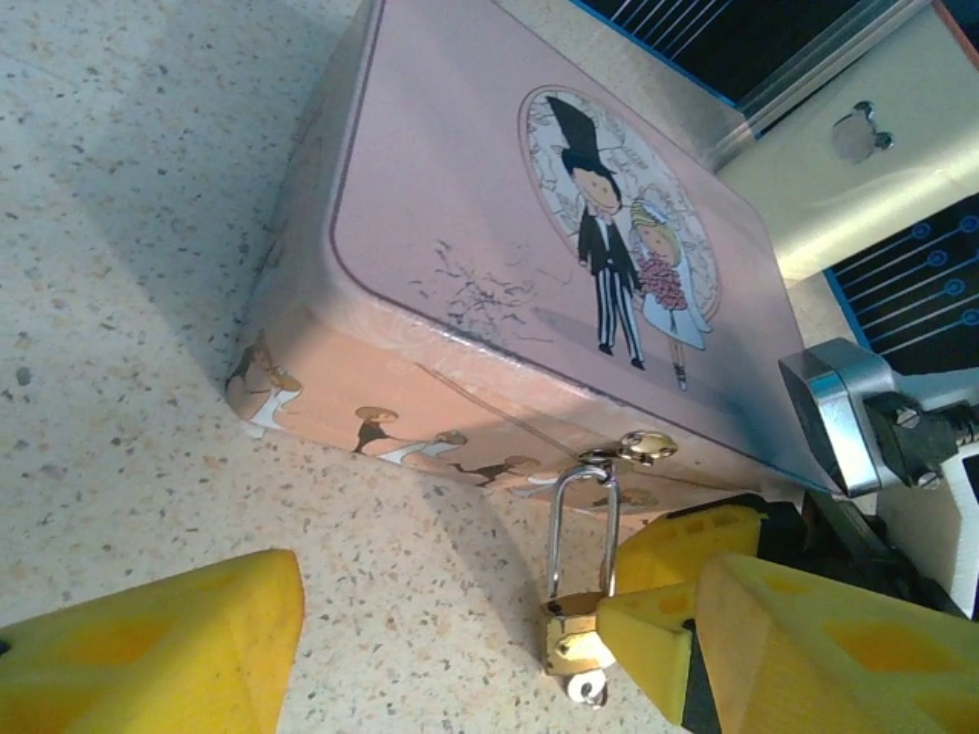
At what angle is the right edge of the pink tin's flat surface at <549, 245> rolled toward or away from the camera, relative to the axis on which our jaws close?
Away by 37 degrees
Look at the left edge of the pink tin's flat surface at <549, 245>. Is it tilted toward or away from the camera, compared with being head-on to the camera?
Toward
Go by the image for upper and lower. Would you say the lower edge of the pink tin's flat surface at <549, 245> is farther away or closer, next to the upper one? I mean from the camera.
Closer
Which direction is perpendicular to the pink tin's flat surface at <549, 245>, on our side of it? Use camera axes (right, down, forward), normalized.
(0.59, -0.42, -0.69)
